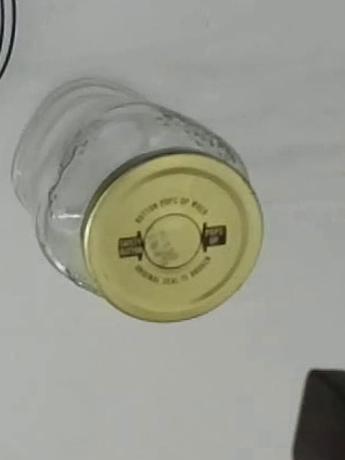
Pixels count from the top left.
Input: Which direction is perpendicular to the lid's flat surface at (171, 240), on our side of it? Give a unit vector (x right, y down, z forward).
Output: (0.25, 0.22, -0.94)
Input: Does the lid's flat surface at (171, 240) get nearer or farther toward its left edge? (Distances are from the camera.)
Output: Nearer
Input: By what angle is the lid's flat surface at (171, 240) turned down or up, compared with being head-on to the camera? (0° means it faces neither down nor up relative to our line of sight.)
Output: Down by 14 degrees
